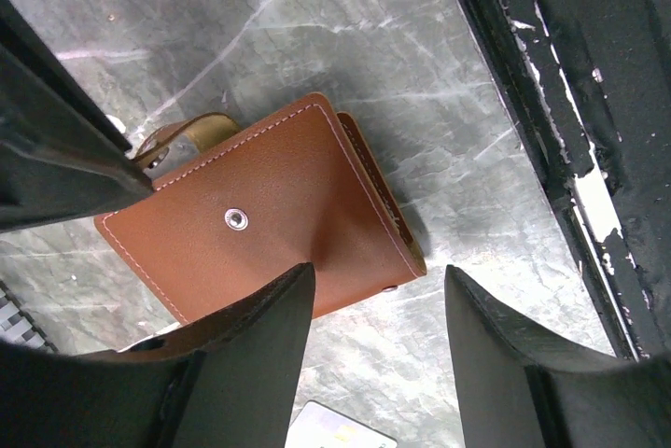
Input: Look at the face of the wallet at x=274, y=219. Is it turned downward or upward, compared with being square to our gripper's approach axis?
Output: Upward.
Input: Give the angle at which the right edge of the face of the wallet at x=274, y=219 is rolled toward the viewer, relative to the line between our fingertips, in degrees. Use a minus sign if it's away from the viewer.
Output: 4
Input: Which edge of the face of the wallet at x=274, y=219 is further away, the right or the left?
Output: The left edge.
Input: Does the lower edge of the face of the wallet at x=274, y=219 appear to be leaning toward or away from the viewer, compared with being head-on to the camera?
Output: Away from the viewer.
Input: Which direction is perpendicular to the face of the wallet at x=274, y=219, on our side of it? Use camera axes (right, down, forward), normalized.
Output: [-0.21, 0.38, -0.90]
